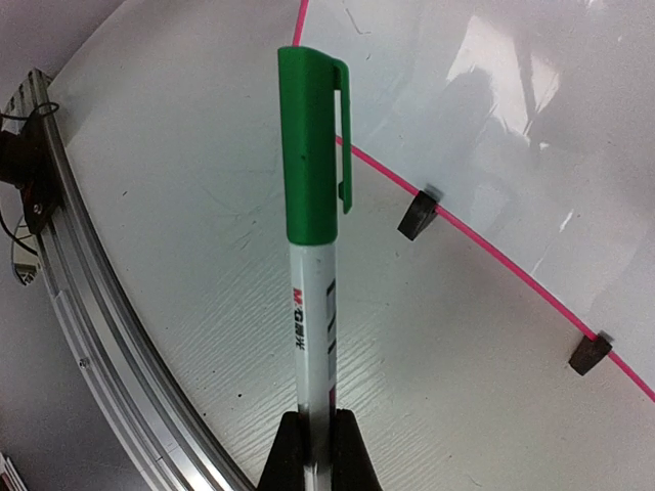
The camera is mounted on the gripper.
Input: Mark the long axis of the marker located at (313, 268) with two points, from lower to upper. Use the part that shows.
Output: (318, 490) and (310, 46)
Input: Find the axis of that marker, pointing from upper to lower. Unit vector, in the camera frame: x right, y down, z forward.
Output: (0.01, 0.98, 0.22)
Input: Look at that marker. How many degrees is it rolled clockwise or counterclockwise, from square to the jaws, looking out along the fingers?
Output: 0 deg
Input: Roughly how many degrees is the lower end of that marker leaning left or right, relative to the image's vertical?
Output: 1 deg right
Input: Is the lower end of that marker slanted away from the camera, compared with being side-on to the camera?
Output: Yes
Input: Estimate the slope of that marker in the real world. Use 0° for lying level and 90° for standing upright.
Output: 22 deg
